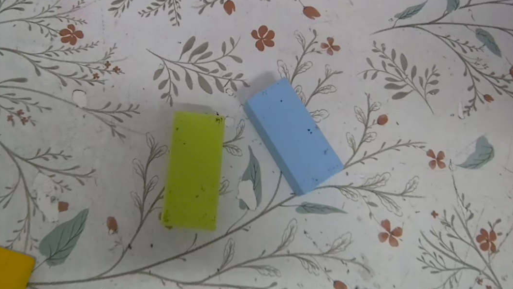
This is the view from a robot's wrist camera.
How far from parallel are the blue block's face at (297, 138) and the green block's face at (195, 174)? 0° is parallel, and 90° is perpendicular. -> 1°
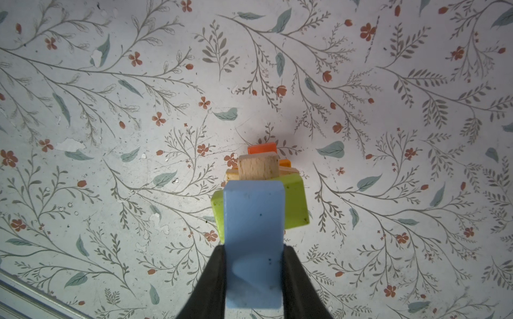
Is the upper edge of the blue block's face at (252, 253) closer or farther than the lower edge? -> closer
